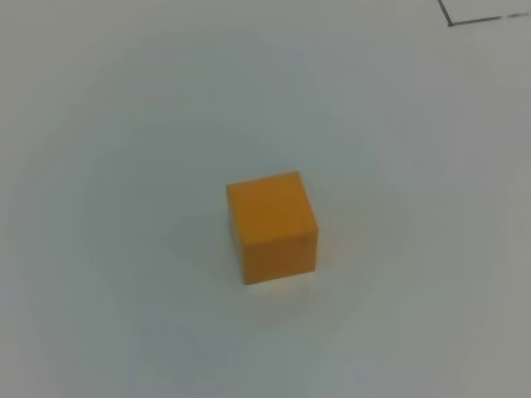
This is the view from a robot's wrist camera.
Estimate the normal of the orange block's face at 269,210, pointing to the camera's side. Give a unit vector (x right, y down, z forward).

(-0.04, -0.59, -0.81)

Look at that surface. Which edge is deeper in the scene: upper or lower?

Upper.

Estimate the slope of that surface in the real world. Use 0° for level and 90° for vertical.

2 degrees.

